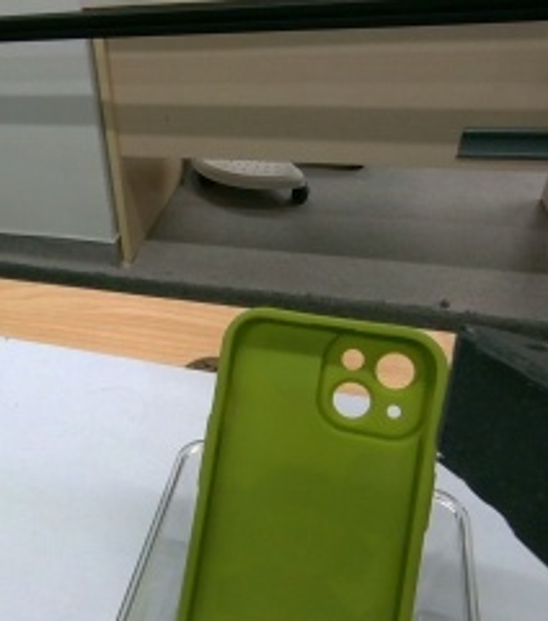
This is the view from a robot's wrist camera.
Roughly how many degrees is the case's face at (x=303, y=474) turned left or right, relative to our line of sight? Left by 1 deg
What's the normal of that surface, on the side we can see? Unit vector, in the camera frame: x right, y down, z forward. (-0.05, -0.11, -0.99)
